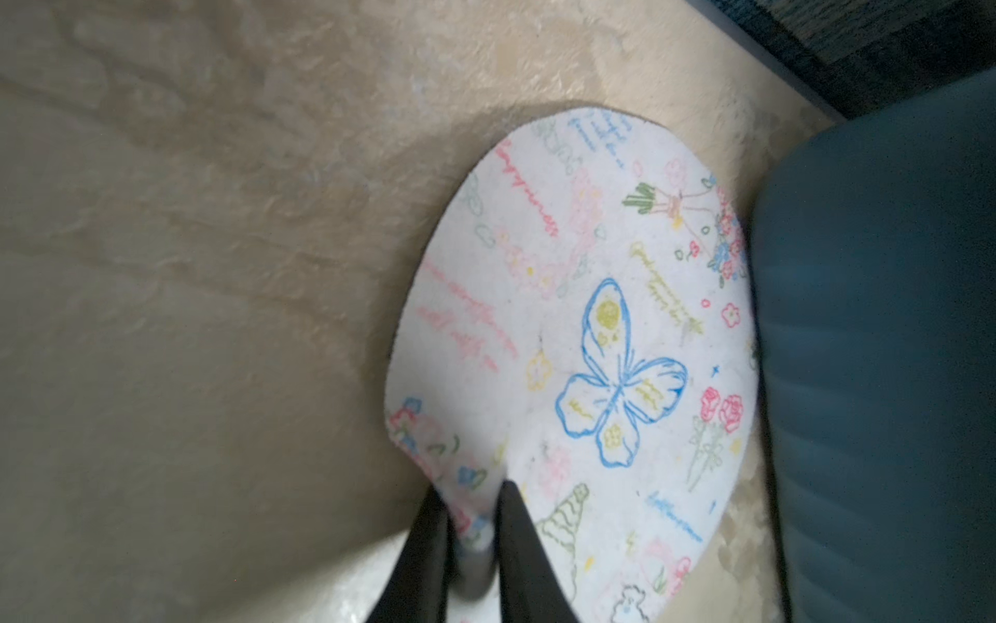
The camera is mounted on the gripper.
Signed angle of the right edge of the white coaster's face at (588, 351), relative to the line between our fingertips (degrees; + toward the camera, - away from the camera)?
-27
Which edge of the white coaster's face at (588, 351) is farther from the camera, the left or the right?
the right edge
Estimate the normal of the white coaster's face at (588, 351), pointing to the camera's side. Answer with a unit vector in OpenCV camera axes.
(0.47, 0.06, -0.88)
